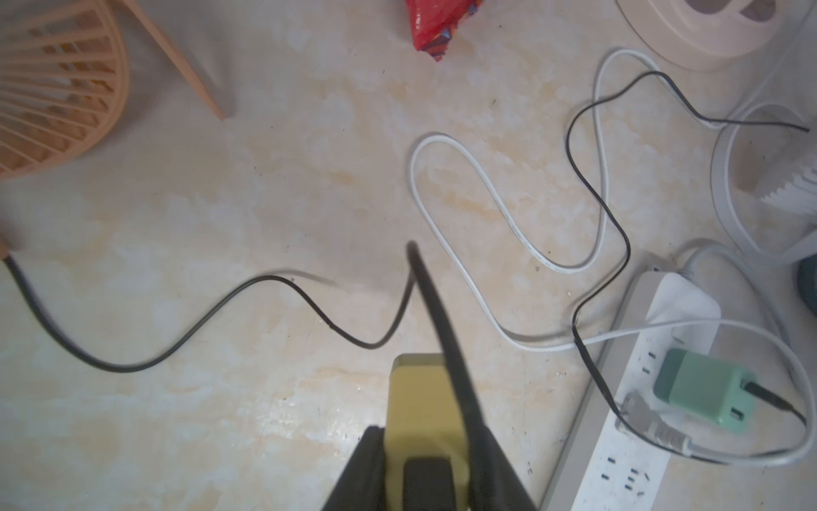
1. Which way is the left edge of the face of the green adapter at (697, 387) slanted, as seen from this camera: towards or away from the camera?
away
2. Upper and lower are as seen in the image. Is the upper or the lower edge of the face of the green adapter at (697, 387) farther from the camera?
upper
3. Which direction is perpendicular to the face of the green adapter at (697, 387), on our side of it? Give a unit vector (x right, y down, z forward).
(-0.88, -0.45, -0.15)
